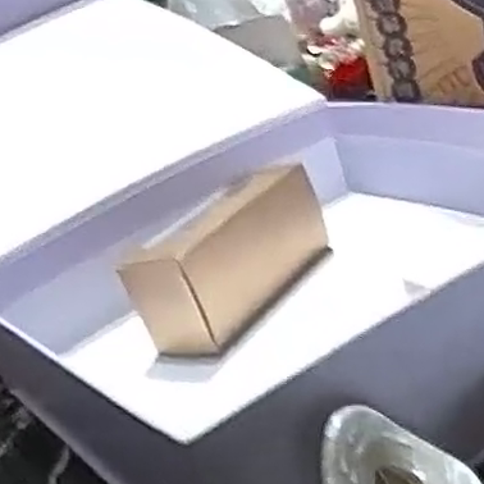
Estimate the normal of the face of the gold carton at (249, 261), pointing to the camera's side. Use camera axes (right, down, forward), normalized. (0.78, -0.08, -0.62)
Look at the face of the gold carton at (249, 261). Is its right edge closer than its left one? Nope.
